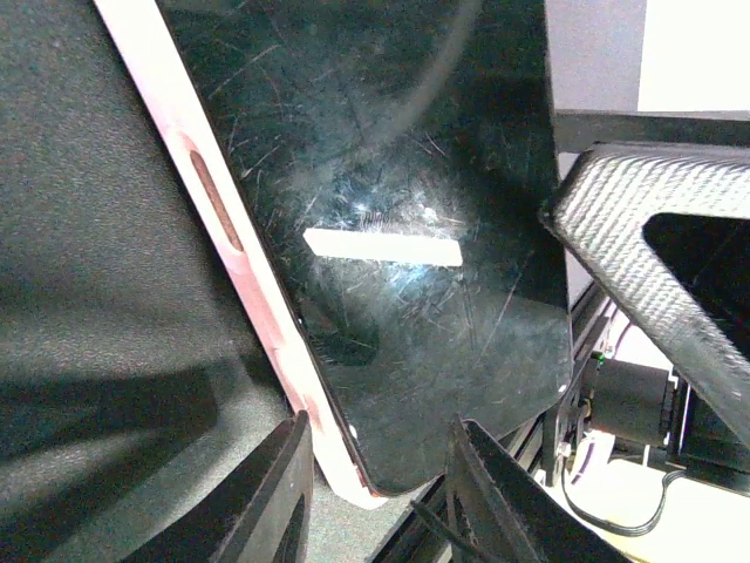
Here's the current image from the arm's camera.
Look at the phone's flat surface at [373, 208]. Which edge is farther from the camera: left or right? Right
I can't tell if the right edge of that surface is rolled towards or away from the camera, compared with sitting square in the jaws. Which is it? Away
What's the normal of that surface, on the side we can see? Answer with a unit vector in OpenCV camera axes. x=0.52, y=0.17, z=-0.83
